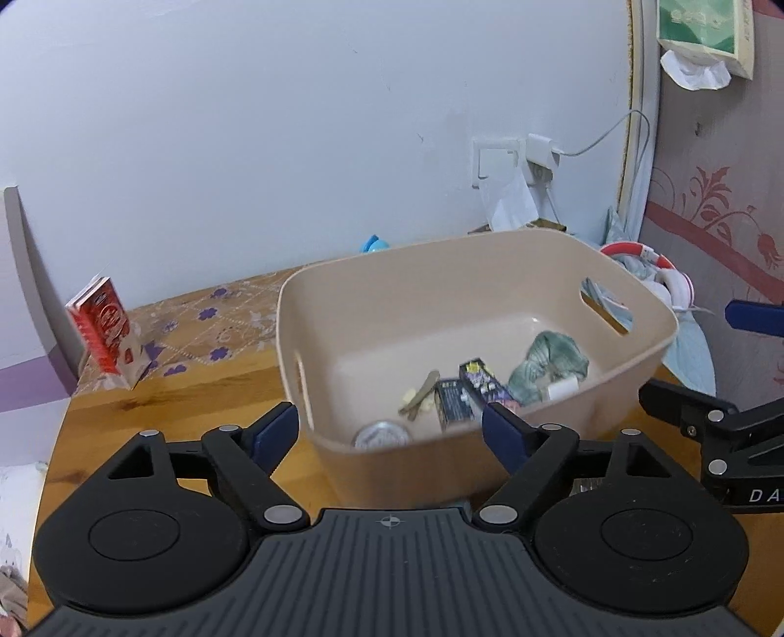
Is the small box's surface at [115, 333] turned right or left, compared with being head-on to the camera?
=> right
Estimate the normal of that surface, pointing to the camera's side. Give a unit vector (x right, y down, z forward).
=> [0.99, 0.01, -0.15]
